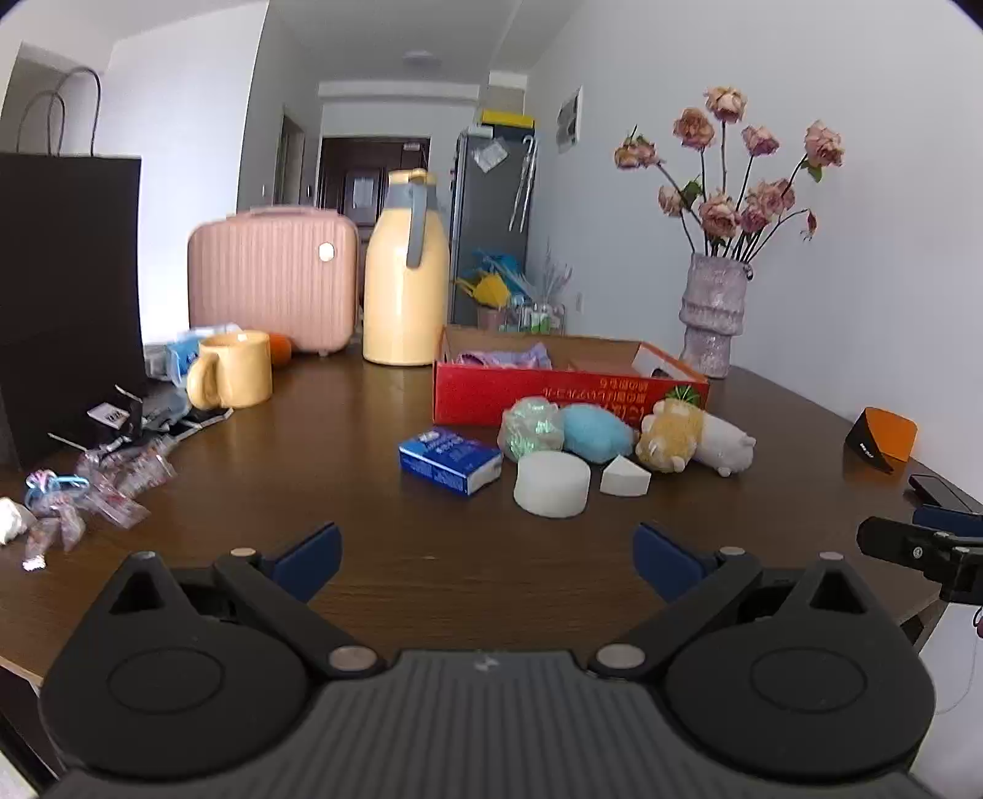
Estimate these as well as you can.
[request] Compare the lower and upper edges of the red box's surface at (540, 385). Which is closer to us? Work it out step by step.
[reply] Normal (right, down, forward): x=0.07, y=0.38, z=-0.92
Result: Upper.
